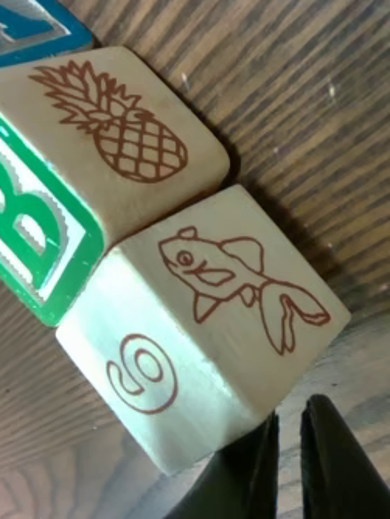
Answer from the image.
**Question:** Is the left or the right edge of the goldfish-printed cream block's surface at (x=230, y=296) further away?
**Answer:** right

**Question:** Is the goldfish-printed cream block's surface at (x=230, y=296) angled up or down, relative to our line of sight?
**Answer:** up

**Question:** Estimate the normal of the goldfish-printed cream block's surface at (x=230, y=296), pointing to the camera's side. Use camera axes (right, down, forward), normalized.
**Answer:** x=0.41, y=-0.46, z=-0.79

